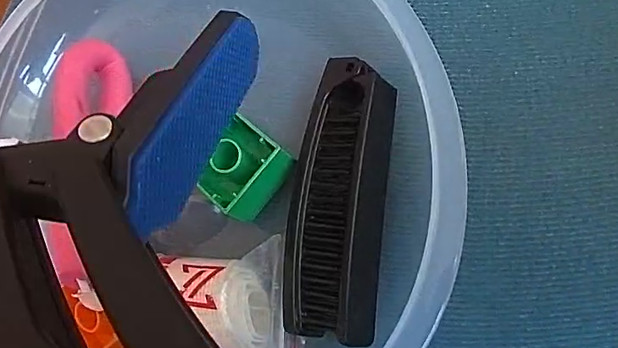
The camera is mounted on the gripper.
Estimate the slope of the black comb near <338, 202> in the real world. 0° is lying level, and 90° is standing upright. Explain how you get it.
Ends: lower <320, 341>; upper <362, 59>
Axis, upper to lower (right, down, forward): [-0.20, 0.96, -0.21]
Up: [-0.35, -0.26, -0.90]
Result: 0°
